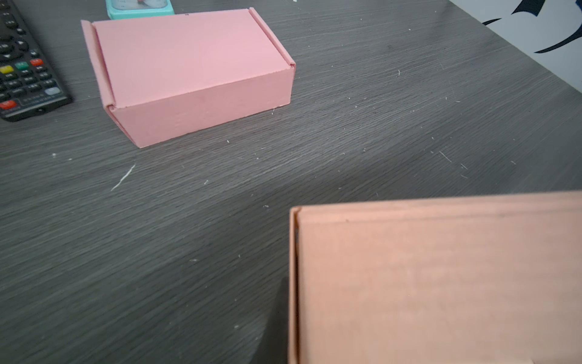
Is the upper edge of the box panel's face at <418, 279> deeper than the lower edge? Yes
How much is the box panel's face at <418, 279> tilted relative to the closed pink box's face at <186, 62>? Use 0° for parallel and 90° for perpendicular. 11°
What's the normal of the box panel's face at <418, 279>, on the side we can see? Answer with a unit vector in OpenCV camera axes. [-0.01, -0.55, -0.84]
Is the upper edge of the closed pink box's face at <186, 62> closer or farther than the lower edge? Farther
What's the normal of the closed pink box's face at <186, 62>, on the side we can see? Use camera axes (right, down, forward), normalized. [0.15, -0.45, -0.88]
